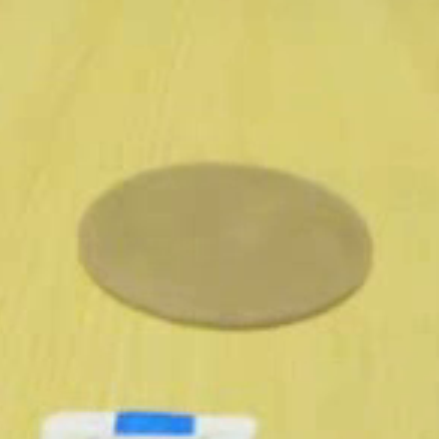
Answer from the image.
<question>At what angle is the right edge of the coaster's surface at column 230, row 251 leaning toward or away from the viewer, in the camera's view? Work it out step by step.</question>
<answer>Normal (right, down, forward): x=0.04, y=-0.83, z=-0.56
Result: away from the viewer by 5°</answer>
